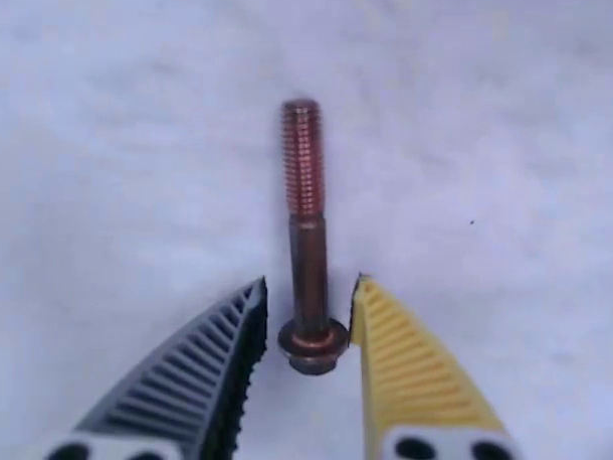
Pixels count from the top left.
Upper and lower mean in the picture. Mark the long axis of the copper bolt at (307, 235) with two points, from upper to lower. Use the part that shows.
(300, 99) and (315, 374)
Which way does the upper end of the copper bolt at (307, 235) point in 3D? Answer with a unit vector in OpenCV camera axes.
(-0.05, -0.95, -0.30)
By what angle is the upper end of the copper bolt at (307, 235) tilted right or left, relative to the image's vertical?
3° left.
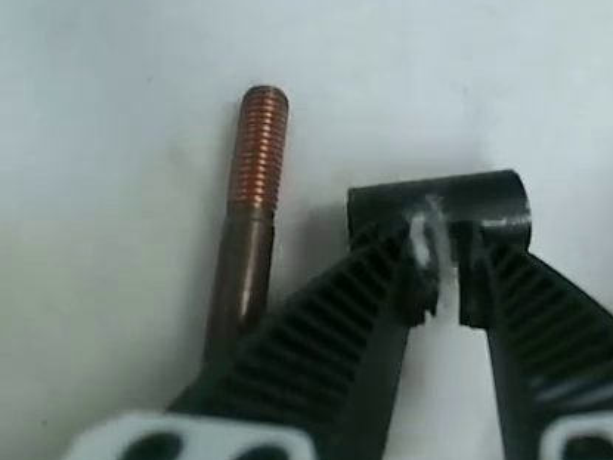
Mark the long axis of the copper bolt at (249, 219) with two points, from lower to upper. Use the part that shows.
(231, 362) and (266, 85)
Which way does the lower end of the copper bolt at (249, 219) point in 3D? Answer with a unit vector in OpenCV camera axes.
(-0.06, 0.96, -0.27)
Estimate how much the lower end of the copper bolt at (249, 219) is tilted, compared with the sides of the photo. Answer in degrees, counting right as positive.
-7
